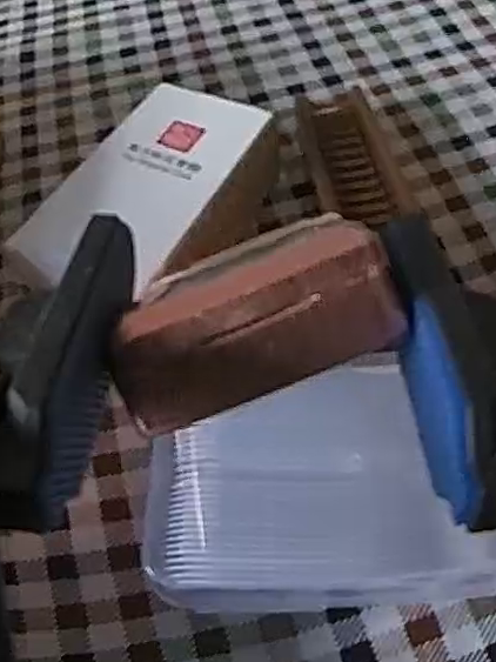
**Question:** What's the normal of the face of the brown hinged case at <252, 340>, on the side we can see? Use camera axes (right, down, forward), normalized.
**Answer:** (0.01, 0.28, -0.96)

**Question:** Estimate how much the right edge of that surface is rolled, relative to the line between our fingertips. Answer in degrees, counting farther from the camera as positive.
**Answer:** 0

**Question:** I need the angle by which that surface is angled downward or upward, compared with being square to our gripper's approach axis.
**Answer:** 21 degrees upward

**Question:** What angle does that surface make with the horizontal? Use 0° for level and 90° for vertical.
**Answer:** 50 degrees

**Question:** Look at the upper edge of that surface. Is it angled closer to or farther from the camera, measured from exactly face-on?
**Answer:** closer to the camera

